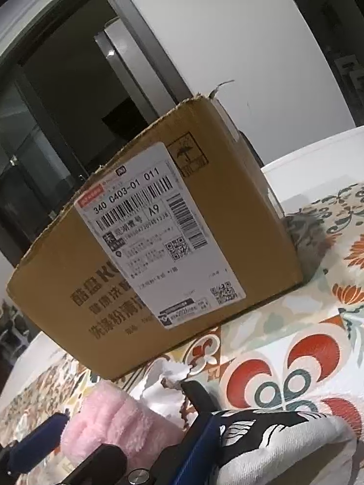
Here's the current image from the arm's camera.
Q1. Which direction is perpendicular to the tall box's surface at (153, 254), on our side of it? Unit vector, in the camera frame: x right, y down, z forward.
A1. [-0.15, 0.45, -0.88]

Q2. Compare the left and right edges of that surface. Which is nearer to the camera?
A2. The right edge

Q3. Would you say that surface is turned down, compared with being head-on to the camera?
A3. Yes

